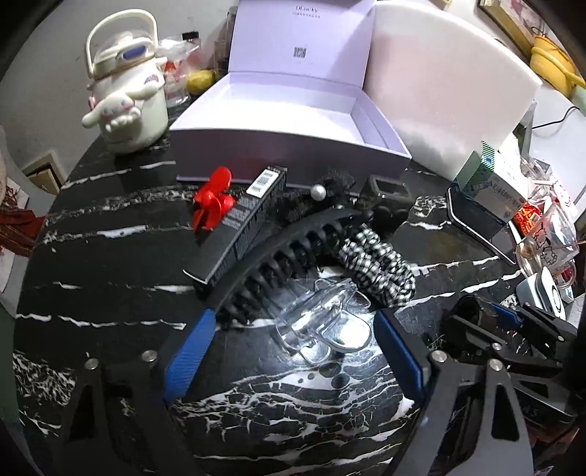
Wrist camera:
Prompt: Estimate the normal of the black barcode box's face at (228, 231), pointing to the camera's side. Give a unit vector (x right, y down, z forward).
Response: x=0.11, y=-0.58, z=-0.81

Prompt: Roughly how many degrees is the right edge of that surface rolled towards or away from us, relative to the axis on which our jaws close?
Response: away by 5 deg

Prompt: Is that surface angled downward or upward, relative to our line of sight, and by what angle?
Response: up by 38 deg

